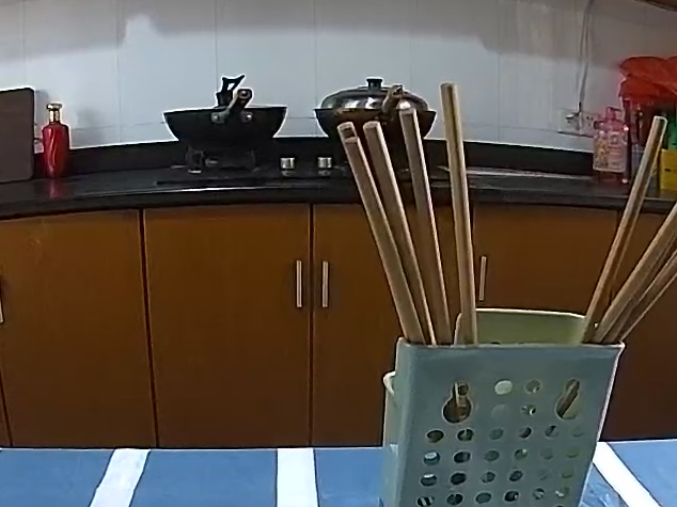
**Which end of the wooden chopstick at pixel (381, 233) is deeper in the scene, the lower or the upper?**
Lower

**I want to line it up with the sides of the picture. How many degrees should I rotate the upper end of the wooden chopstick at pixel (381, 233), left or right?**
Turn it right by 18°

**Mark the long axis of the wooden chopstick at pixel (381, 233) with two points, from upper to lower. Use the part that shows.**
(345, 123) and (415, 344)

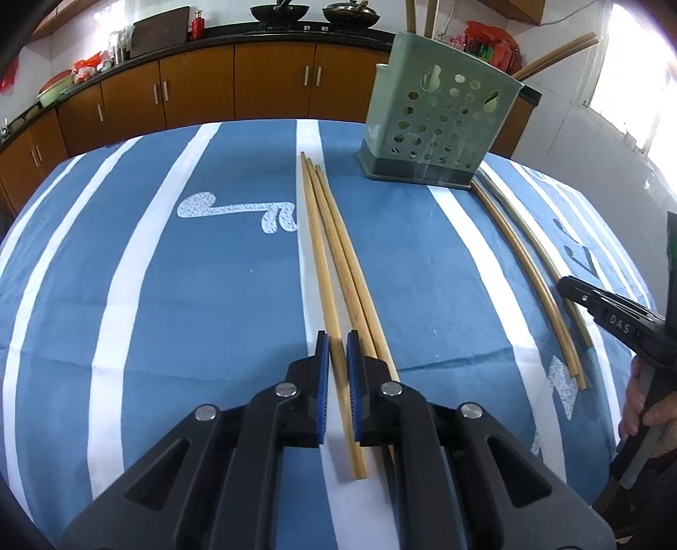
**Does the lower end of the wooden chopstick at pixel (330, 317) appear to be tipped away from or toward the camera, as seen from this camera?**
Toward

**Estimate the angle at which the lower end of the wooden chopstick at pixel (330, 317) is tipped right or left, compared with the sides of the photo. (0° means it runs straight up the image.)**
Right by 10°

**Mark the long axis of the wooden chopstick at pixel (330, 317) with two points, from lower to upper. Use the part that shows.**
(360, 479) and (303, 152)

